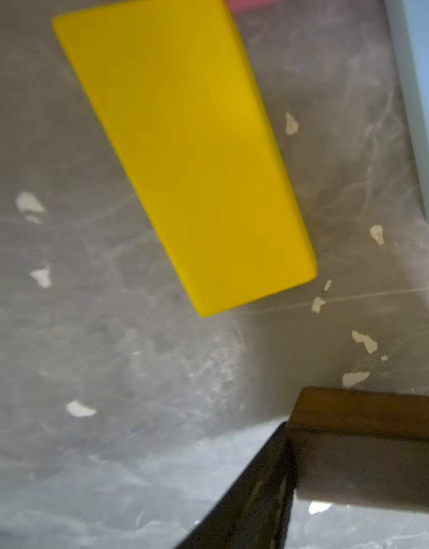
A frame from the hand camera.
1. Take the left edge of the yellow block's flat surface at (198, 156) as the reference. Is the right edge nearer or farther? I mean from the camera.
nearer
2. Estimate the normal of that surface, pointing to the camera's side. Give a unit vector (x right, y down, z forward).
[-0.27, 0.31, -0.91]
